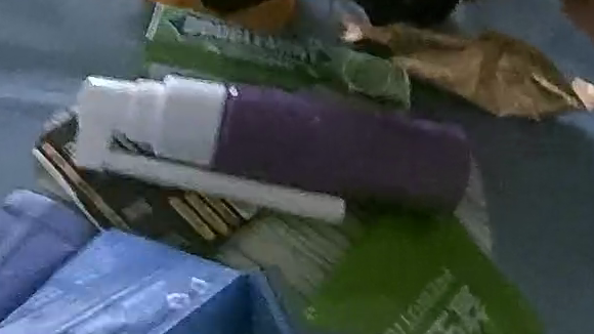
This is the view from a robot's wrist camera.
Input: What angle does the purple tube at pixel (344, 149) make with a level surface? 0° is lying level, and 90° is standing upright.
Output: 4 degrees
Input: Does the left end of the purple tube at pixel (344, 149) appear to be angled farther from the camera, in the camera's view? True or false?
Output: false
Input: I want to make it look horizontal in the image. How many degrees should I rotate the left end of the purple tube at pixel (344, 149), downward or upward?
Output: turn it 12 degrees downward
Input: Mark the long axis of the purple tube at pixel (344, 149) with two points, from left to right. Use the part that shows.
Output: (218, 123) and (469, 177)
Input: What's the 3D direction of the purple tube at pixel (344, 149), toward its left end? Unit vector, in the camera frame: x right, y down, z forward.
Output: (-0.93, -0.19, -0.31)
